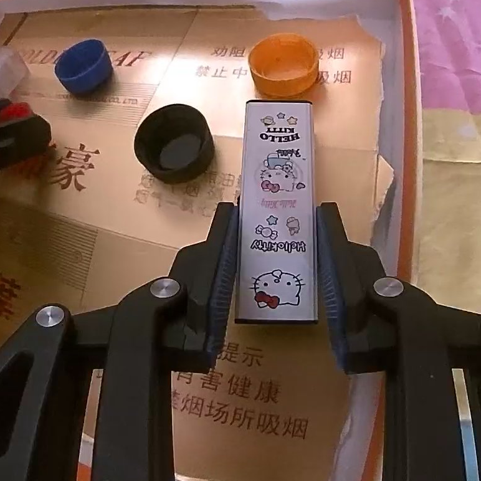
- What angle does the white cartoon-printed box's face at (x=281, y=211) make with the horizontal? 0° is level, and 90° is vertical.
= 6 degrees
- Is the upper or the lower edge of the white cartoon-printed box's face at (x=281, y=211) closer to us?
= the lower edge
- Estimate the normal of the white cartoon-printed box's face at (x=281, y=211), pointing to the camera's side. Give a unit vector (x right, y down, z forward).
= x=-0.09, y=-0.23, z=-0.97
